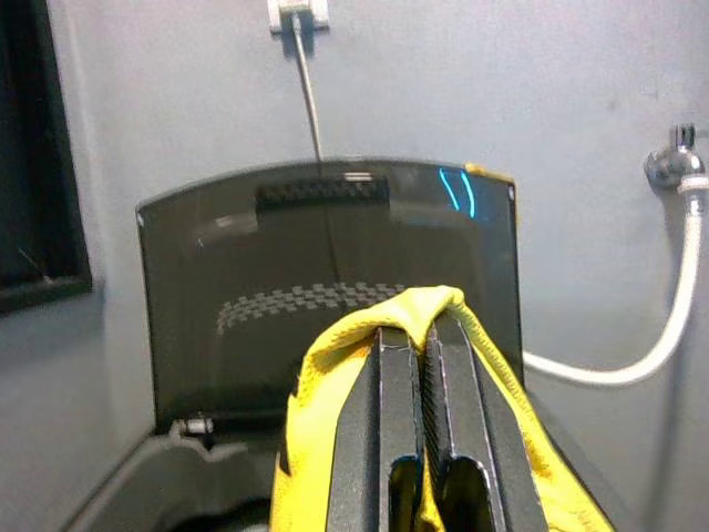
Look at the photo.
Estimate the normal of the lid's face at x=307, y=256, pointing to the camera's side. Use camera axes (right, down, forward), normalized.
[-0.11, 0.10, -0.99]
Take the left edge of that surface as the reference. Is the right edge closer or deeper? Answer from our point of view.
closer
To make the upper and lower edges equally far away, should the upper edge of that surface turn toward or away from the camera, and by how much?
turn it 4° away from the camera
